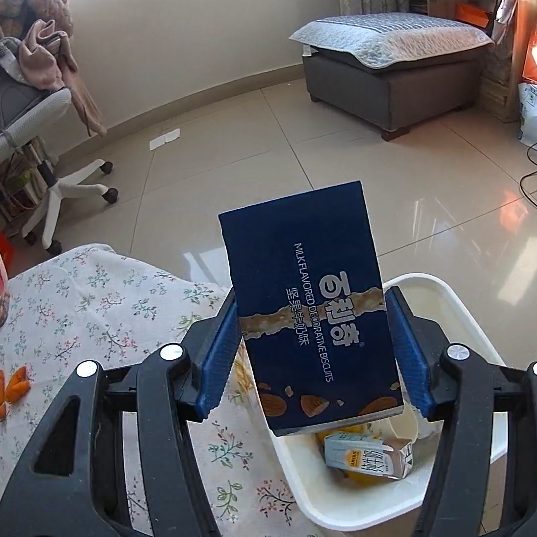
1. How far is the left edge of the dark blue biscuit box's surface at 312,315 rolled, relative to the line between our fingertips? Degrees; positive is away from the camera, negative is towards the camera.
2
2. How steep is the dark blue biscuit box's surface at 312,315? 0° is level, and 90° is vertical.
38°.
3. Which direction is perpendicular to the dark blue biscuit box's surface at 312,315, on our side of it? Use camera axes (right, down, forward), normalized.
(-0.18, 0.02, -0.98)
